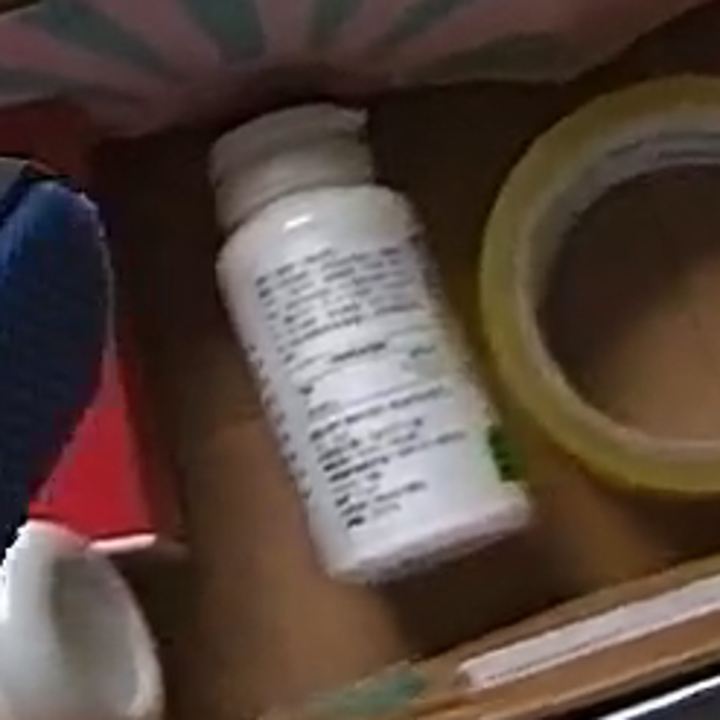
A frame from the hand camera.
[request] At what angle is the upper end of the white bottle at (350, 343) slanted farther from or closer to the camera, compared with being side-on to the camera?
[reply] farther by 17 degrees
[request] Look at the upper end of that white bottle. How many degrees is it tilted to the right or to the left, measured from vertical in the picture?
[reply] left by 20 degrees
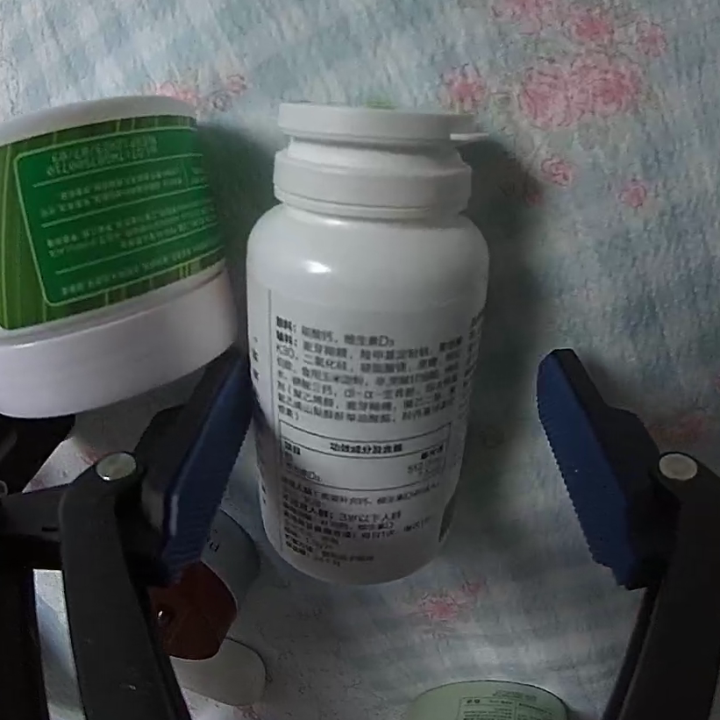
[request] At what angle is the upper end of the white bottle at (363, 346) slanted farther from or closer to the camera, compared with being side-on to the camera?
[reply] closer by 26 degrees
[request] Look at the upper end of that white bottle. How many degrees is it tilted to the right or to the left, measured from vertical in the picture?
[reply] right by 2 degrees
